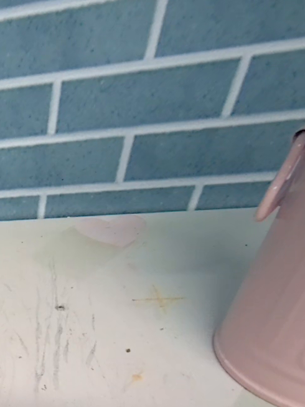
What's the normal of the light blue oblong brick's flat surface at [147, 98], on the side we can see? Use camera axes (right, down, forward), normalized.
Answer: x=0.21, y=0.41, z=-0.89
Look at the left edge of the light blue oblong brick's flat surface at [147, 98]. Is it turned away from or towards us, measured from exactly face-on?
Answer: Towards.
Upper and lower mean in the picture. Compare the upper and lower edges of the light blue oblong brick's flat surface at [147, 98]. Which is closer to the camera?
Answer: Upper.
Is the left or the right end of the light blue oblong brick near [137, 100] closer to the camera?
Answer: Left.
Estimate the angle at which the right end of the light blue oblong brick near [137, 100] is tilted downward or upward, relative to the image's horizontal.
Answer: 8 degrees up.
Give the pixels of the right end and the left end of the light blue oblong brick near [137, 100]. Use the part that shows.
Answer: [231, 87] and [58, 111]
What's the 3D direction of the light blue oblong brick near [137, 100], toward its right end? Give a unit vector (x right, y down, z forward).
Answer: x=0.97, y=0.04, z=0.25
